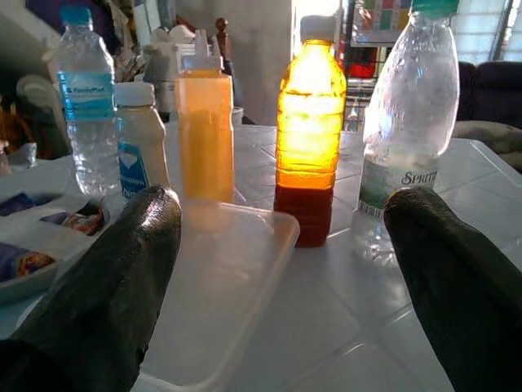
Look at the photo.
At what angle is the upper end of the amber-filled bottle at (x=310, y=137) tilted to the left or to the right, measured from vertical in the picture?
To the right by 5°.

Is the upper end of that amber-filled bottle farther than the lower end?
Nope.

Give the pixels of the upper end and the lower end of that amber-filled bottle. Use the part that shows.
(x=321, y=15) and (x=300, y=246)

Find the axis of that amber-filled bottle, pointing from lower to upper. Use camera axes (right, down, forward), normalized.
x=0.05, y=-0.95, z=-0.32

